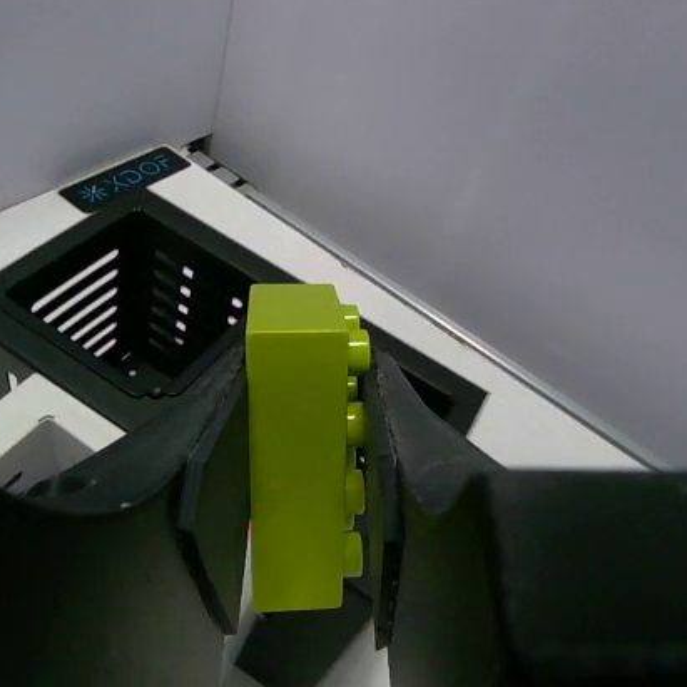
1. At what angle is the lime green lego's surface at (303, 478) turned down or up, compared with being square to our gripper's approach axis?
38 degrees up
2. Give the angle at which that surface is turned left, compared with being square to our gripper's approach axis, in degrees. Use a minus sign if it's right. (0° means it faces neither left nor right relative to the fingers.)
-7
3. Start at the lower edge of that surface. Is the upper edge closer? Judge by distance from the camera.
yes
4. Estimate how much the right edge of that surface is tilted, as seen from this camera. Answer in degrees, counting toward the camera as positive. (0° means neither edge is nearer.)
-3
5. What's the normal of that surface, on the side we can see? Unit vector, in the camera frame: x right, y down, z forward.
[0.10, 0.29, -0.95]
